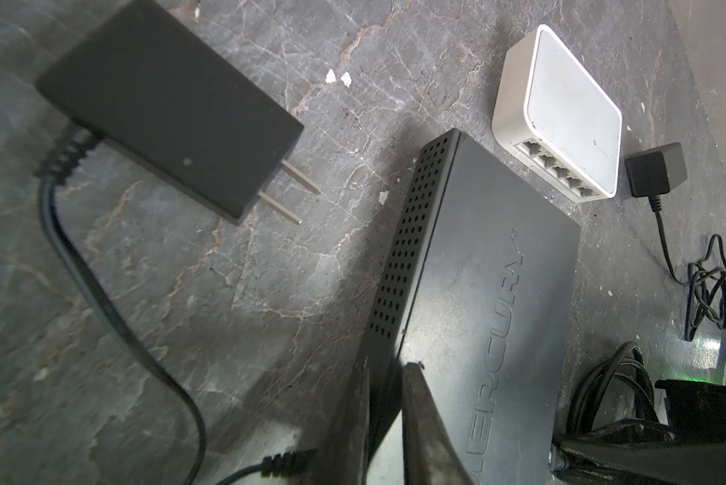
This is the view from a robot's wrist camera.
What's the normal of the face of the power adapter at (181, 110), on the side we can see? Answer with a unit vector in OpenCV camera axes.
(0.40, -0.05, -0.92)

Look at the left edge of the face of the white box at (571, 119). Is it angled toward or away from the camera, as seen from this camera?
toward the camera

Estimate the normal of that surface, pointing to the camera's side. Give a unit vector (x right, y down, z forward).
(0.39, -0.03, -0.92)

